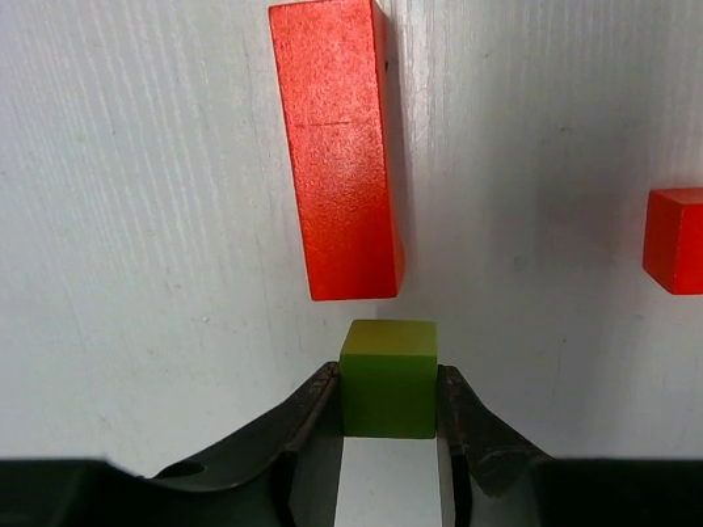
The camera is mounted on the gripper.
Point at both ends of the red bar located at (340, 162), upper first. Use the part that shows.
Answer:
(319, 1) and (358, 301)
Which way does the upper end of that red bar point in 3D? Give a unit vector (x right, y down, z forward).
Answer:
[-0.12, -0.96, -0.26]
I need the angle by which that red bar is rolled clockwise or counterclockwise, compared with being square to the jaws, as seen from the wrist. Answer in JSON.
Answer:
{"direction": "CCW", "degrees": 5}
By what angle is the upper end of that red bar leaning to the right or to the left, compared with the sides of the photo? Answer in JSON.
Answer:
{"direction": "left", "degrees": 7}
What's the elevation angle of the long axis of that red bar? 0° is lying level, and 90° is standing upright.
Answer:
0°
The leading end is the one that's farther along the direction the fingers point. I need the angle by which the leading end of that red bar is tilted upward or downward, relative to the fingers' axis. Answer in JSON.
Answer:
{"direction": "up", "degrees": 61}
